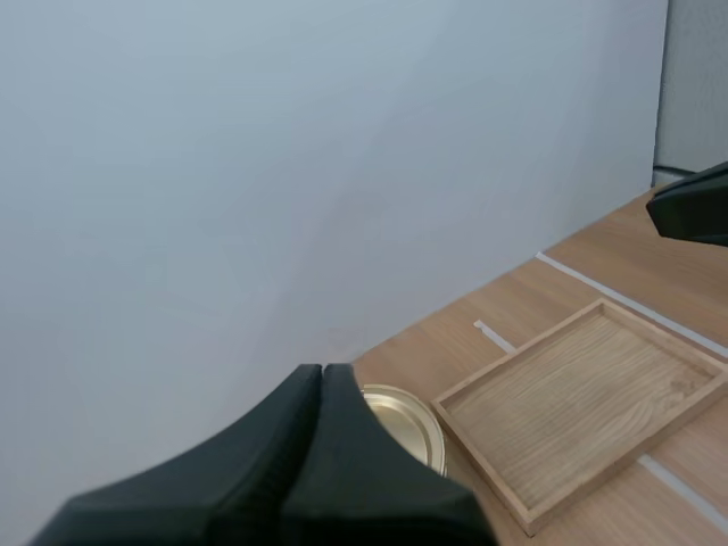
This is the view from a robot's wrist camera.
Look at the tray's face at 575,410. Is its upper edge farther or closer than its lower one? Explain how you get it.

Normal (right, down, forward): [-0.27, -0.79, -0.56]
Result: farther

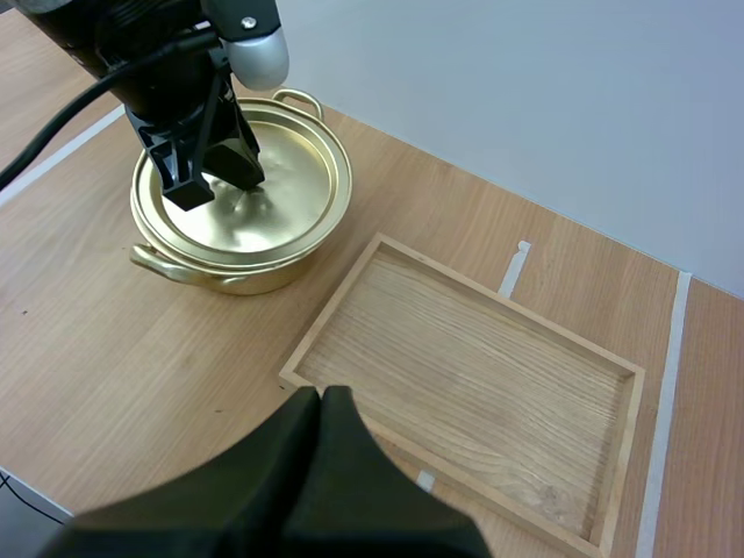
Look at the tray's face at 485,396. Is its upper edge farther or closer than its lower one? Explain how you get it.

Normal (right, down, forward): [0.12, -0.50, -0.86]
Result: farther

